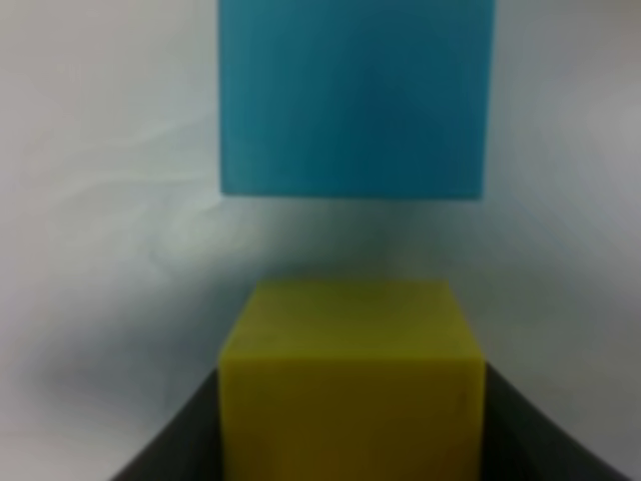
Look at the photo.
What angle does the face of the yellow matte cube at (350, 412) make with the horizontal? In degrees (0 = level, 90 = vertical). 4 degrees
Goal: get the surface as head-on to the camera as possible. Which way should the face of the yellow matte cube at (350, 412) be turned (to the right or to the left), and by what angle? turn it 3 degrees left
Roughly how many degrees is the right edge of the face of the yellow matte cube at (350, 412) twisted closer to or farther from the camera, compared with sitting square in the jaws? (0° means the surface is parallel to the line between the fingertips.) 2 degrees closer
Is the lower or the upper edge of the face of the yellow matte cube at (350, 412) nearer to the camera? upper
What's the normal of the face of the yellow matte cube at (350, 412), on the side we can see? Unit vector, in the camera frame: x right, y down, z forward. (0.00, 0.18, -0.98)
